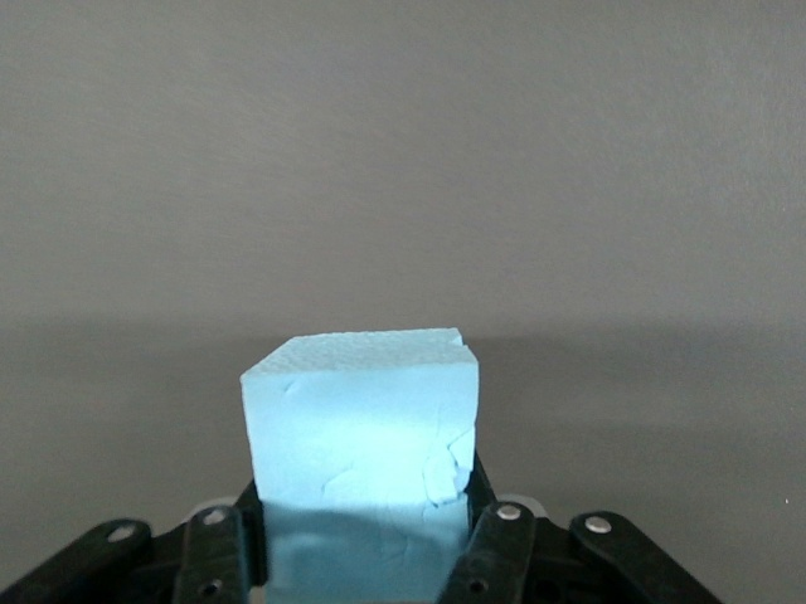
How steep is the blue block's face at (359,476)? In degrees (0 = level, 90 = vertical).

6 deg

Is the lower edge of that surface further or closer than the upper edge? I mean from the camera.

further

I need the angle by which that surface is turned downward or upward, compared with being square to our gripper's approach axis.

downward by 3 deg

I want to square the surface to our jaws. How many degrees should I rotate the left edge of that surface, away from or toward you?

turn it away from me by 3 deg

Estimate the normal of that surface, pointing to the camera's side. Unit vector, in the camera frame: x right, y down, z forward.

(0.04, 0.12, -0.99)

